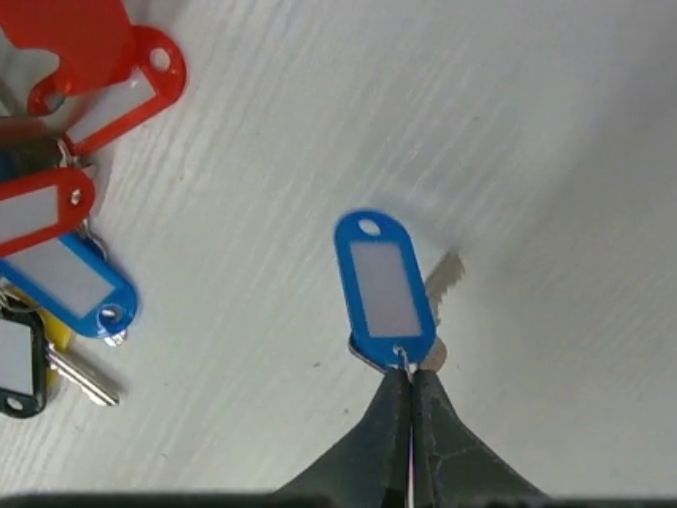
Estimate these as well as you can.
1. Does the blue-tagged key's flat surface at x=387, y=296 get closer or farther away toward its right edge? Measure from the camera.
Farther away
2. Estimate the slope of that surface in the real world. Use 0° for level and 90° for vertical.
66°
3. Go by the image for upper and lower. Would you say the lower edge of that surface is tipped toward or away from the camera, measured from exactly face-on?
Toward
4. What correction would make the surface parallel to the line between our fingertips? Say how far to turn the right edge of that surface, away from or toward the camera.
Turn it 17° toward the camera
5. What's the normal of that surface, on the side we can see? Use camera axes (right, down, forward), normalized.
[0.20, -0.66, -0.72]
